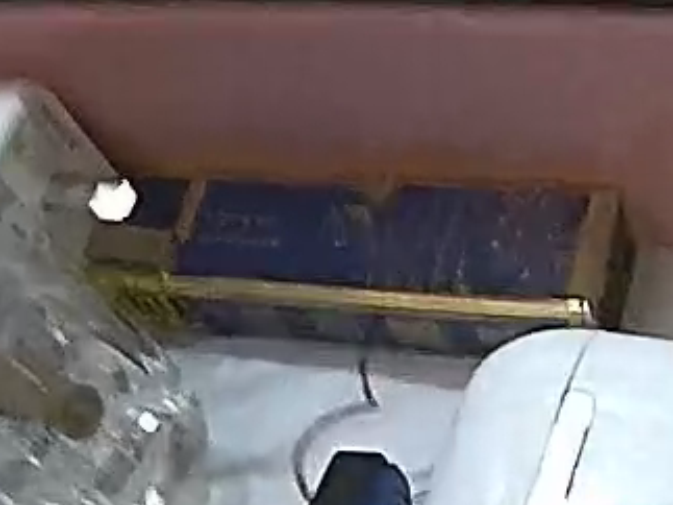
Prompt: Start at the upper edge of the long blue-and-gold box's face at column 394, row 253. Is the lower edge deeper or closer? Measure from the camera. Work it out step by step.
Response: Normal (right, down, forward): (-0.37, -0.44, -0.82)
Result: Closer

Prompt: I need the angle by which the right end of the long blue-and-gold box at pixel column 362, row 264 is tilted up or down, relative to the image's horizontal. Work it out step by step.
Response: Ends: right column 632, row 271; left column 94, row 254
Result: Down by 2°

